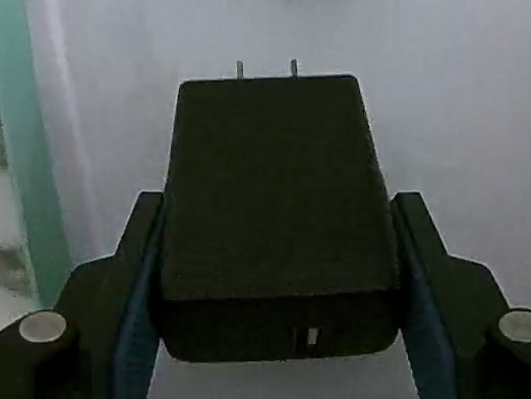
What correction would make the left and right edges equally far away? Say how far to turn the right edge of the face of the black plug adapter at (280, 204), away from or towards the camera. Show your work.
Normal (right, down, forward): x=-0.06, y=-0.59, z=-0.81
Result: turn it 3 degrees away from the camera
